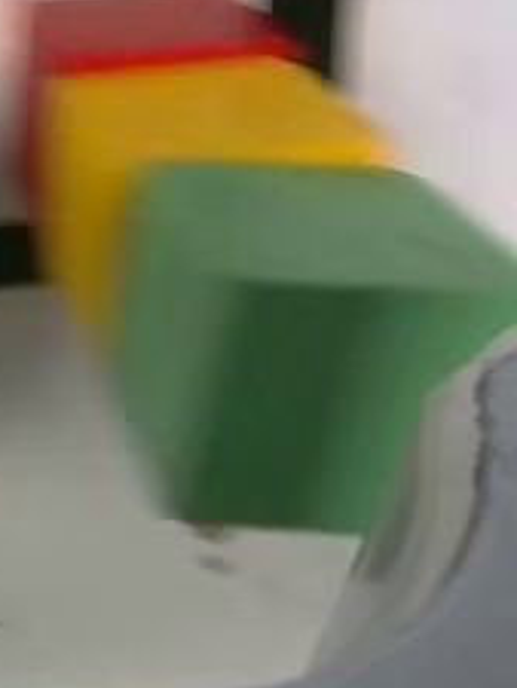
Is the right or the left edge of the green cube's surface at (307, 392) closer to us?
left
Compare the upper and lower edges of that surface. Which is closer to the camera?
upper
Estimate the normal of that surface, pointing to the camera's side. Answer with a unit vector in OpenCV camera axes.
[0.25, 0.49, -0.83]
